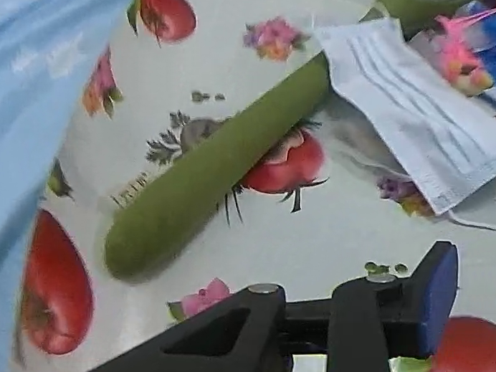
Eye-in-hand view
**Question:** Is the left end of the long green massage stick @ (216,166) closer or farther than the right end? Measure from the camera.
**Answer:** Closer

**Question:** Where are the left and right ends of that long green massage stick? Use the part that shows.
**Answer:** (111,274) and (330,63)

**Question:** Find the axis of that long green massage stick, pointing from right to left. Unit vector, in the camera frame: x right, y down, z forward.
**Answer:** (-0.61, 0.61, -0.50)

